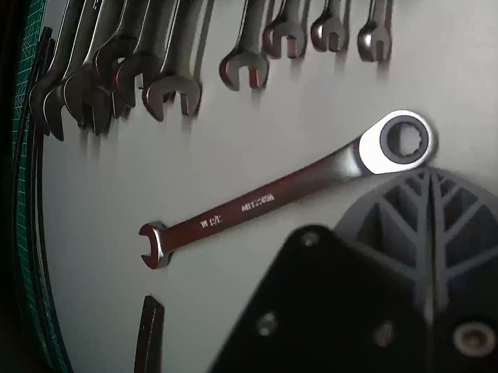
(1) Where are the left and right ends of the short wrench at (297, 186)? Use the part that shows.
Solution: (139, 251) and (431, 126)
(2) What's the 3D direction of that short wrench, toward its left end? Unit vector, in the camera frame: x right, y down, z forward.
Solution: (-0.70, 0.31, 0.64)
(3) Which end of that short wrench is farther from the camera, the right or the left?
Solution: left
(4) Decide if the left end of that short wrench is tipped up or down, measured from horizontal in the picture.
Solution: down
